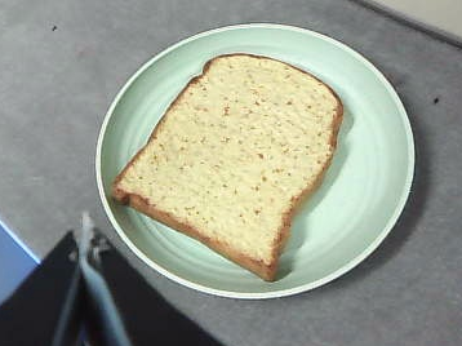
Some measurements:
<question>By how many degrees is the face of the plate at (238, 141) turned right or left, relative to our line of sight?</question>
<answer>left by 2°</answer>
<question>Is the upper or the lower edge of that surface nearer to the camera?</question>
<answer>lower</answer>
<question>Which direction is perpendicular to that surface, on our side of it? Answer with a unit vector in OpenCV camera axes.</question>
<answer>x=-0.04, y=-0.44, z=-0.90</answer>
